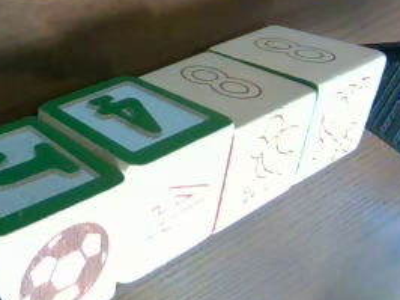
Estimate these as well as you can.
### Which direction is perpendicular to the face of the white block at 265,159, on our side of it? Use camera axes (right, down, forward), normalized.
(0.79, 0.40, -0.46)

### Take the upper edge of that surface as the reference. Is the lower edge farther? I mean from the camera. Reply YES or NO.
YES

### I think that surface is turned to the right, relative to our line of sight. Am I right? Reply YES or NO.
YES

